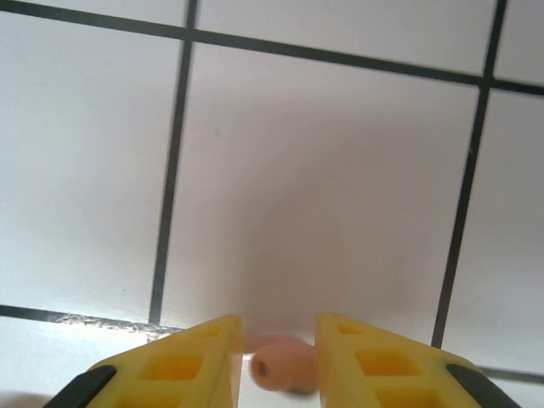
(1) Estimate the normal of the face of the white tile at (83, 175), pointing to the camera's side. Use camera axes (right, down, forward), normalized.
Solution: (0.02, 0.08, -1.00)
